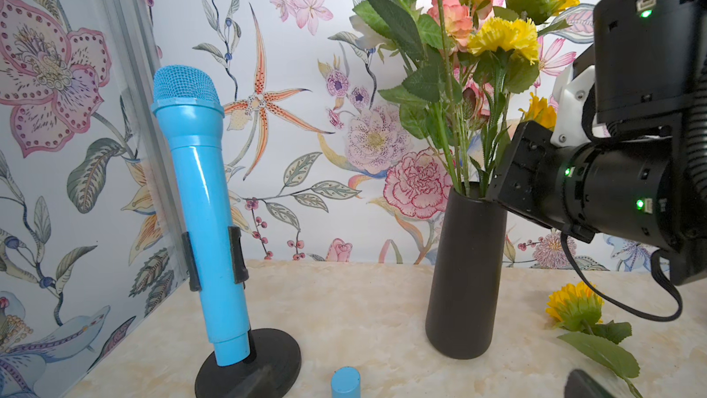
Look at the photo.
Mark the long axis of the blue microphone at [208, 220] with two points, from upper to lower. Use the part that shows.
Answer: [181, 65] and [234, 363]
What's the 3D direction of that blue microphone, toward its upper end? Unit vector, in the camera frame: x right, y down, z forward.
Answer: x=-0.15, y=-0.99, z=0.03
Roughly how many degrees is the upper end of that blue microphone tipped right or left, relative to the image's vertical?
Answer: 10° left.
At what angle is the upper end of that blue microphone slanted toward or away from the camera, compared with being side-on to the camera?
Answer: 2° away from the camera.
